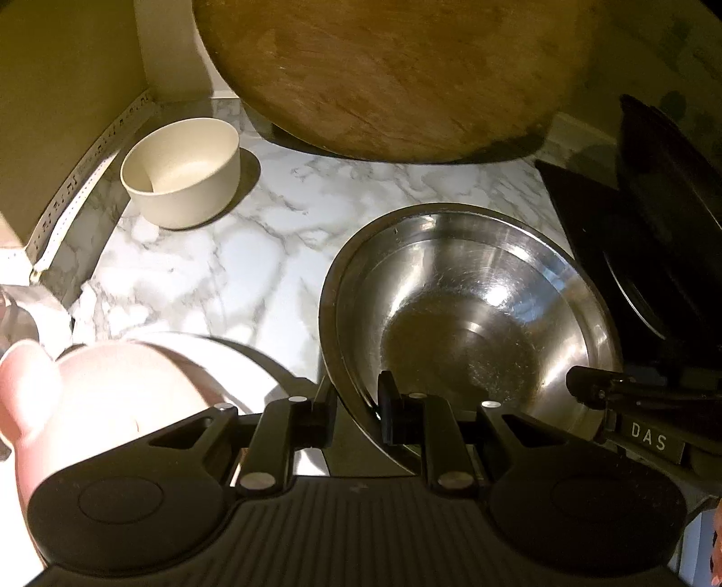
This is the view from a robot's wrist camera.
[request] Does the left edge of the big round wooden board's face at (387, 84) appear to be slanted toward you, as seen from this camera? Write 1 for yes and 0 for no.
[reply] 1
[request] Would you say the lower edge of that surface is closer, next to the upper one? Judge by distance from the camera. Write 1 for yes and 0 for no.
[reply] 0
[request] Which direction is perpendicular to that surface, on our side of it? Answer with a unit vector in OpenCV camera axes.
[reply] (0.12, 0.89, -0.45)
